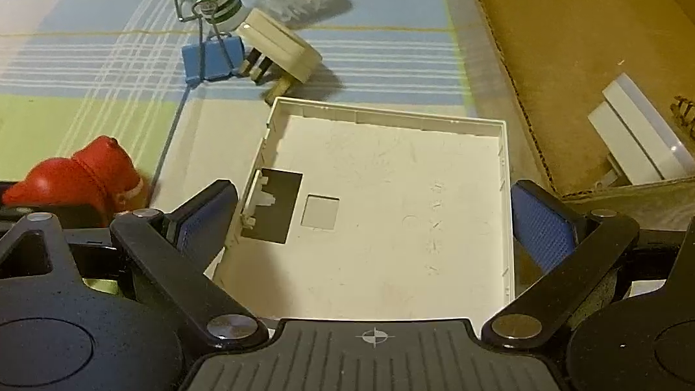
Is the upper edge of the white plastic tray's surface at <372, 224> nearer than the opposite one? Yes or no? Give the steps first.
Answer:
Normal (right, down, forward): [-0.03, -0.48, -0.88]
Result: no
